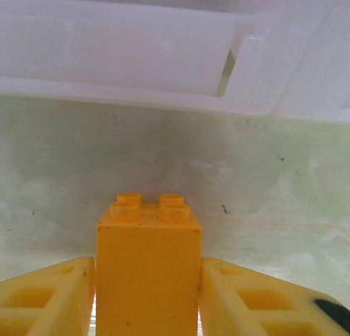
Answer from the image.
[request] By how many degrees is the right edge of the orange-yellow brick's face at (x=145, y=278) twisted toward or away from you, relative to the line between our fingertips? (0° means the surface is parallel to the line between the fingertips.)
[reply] 2 degrees toward me
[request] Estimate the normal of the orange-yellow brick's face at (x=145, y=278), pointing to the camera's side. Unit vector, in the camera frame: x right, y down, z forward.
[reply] x=0.07, y=0.06, z=-1.00
